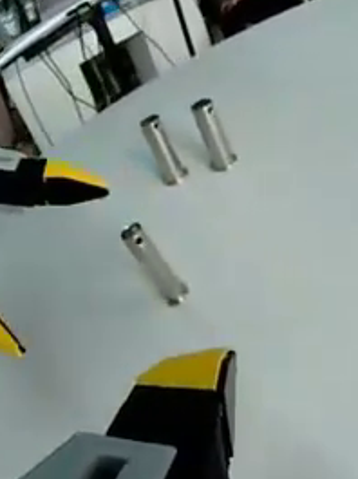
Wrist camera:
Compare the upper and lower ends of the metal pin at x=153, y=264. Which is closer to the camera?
Upper.

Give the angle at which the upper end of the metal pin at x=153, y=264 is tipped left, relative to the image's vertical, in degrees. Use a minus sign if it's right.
36

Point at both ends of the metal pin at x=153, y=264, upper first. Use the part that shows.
x=126, y=226 and x=182, y=301

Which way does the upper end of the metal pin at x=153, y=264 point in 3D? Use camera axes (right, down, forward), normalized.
x=-0.42, y=-0.66, z=-0.63

